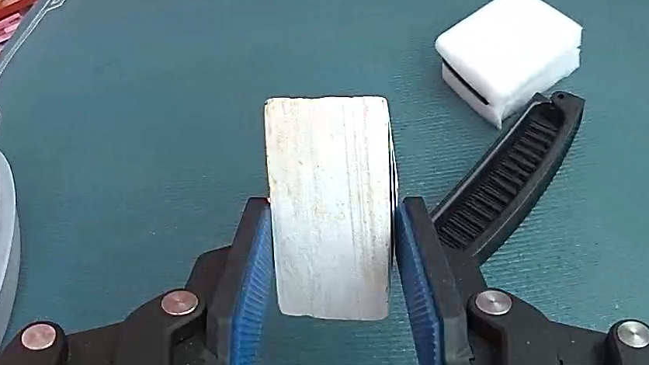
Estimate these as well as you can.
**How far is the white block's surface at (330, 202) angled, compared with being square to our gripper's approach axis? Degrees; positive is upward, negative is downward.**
14

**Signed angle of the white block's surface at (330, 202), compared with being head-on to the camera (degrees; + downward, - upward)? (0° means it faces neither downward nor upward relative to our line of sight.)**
14

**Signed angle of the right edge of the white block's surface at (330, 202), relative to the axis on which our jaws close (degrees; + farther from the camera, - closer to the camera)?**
-9

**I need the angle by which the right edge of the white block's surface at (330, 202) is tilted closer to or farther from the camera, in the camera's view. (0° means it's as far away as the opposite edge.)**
Closer by 9°.

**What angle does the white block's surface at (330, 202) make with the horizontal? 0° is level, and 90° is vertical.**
47°.

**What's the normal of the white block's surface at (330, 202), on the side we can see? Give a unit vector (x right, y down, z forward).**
x=-0.17, y=0.20, z=-0.96

